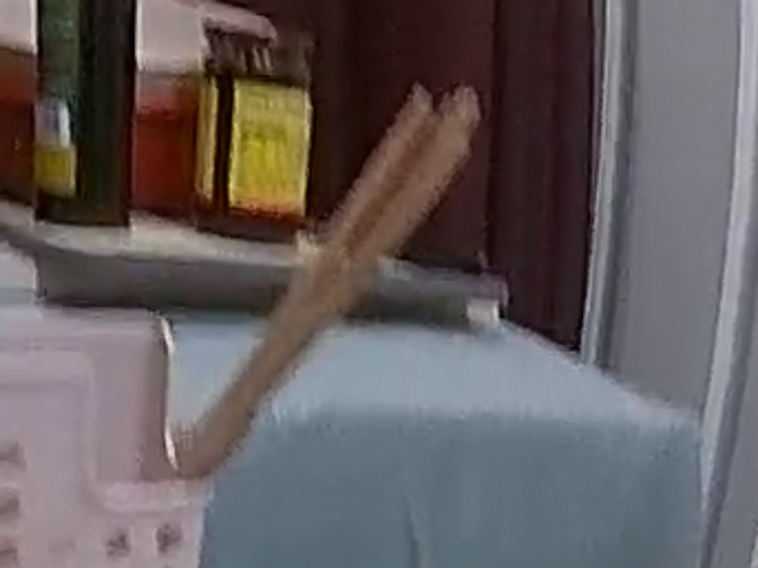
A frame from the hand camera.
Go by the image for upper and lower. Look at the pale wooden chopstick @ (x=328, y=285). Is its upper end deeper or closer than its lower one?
Closer.
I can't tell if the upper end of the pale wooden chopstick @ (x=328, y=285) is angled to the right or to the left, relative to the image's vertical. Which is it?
To the right.
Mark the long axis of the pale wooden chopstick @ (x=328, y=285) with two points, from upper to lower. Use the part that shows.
(x=469, y=92) and (x=180, y=476)
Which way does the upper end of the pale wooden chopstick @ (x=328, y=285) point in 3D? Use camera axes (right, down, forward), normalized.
[0.62, -0.77, -0.17]
